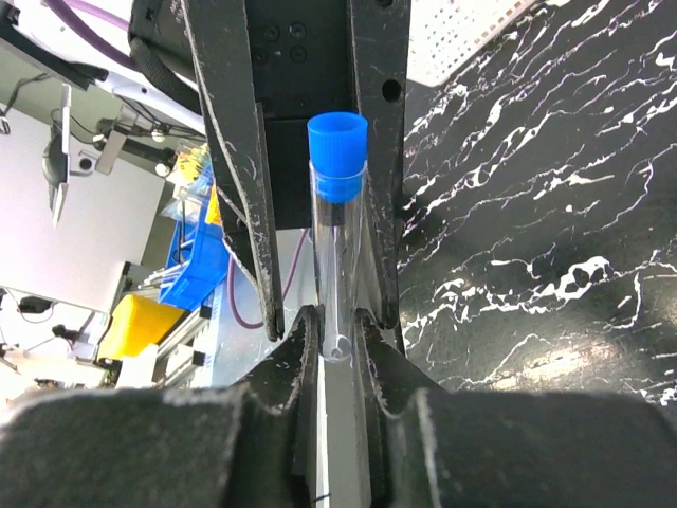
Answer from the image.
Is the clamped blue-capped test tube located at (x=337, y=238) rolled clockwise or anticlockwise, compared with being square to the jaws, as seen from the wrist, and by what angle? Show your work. Ends: upper (x=338, y=112); lower (x=337, y=361)
Axis, lower to upper (right, down, forward): x=0.00, y=-0.80, z=-0.60
Fingers: x=0.00, y=-0.76, z=0.65
Result: Clockwise by 1 degree.
